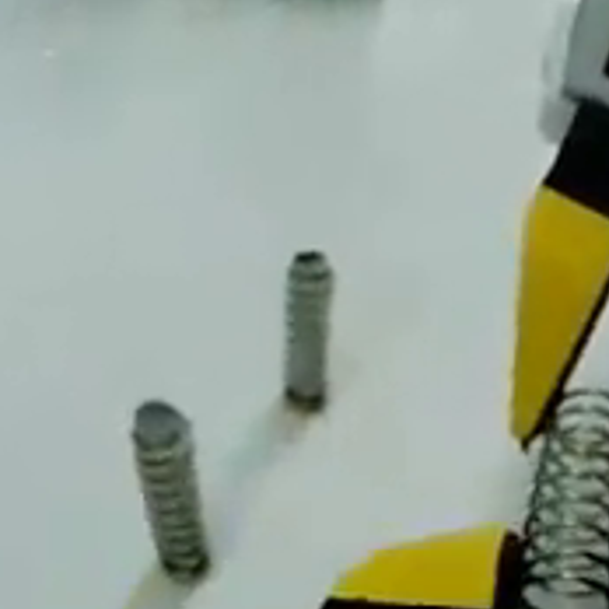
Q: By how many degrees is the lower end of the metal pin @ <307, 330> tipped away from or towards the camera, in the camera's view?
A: away by 40 degrees
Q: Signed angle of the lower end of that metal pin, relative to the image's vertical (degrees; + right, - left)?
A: -2
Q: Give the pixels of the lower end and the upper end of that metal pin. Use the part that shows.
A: <305, 408> and <312, 253>
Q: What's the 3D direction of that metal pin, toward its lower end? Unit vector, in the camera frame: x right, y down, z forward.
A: x=-0.05, y=0.79, z=0.61
